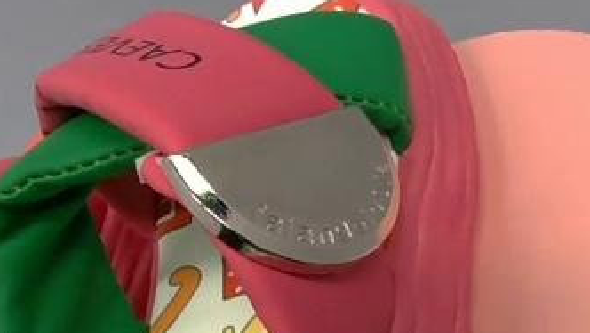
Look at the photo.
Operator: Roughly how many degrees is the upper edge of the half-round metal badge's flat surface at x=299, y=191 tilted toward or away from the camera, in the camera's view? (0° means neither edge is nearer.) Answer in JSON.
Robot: {"direction": "away", "degrees": 40}
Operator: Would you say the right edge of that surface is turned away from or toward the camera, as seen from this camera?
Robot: Away
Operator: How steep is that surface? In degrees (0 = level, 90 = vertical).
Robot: 53 deg
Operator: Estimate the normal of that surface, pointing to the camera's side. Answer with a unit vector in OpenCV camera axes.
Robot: (0.35, -0.62, -0.70)
